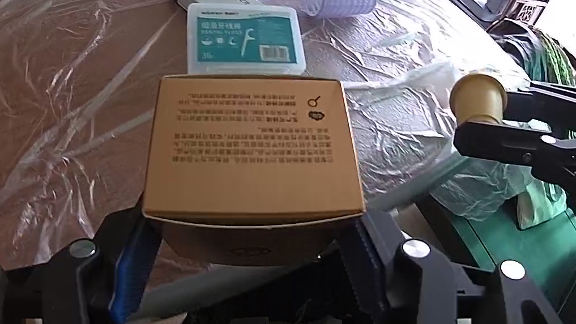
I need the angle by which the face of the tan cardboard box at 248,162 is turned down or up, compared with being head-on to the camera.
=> 26 deg up
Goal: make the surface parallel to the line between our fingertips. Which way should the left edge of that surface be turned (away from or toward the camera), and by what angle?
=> turn it 3 deg away from the camera
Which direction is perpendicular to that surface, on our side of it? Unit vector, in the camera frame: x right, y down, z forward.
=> x=0.16, y=-0.44, z=-0.88
